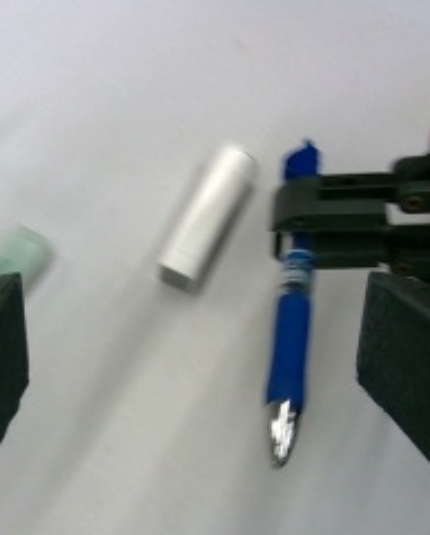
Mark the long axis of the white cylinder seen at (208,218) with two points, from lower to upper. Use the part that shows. (170,284) and (248,149)
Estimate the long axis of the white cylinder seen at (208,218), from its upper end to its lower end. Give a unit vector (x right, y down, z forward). [-0.42, 0.77, -0.48]
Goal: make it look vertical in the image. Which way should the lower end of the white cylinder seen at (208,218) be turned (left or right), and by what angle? Turn it 30 deg right
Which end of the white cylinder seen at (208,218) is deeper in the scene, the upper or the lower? The upper end
